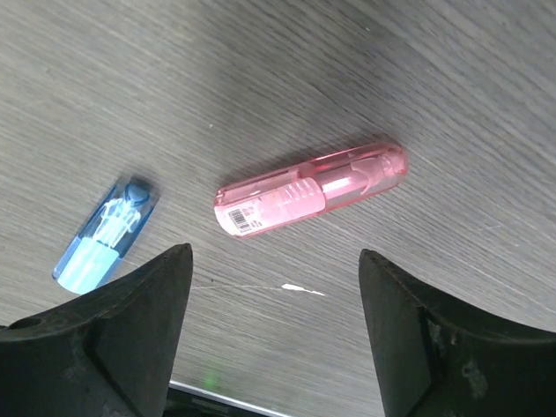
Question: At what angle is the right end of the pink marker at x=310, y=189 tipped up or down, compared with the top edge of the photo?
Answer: 19 deg up

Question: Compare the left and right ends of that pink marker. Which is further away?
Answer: Left

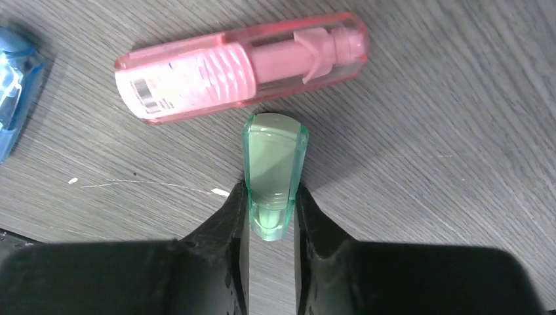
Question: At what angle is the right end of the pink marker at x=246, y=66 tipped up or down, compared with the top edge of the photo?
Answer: 12 deg up

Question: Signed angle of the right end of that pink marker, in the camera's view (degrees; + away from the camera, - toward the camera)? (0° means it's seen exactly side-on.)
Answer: -9

